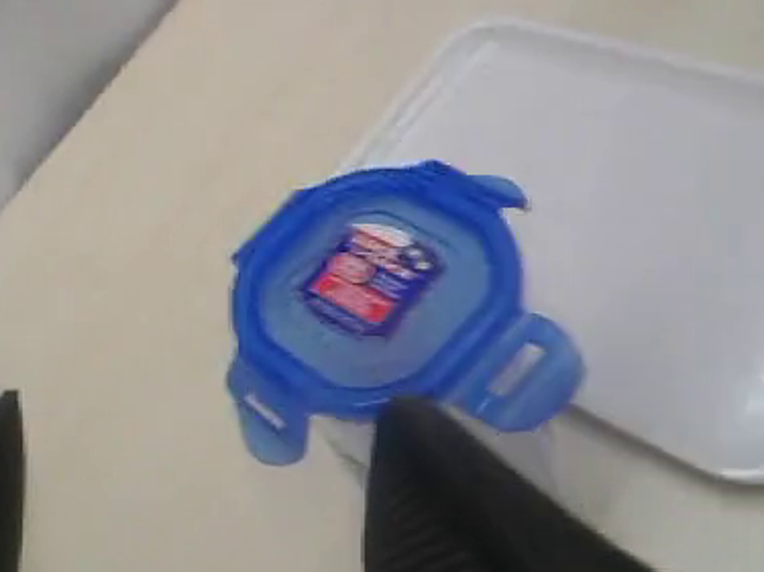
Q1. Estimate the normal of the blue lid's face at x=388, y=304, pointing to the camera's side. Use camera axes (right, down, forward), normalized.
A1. x=-0.25, y=-0.59, z=-0.77

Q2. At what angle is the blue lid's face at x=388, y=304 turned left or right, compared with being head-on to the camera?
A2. 17 degrees left

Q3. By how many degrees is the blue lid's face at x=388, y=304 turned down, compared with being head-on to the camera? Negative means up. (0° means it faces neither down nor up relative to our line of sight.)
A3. -36

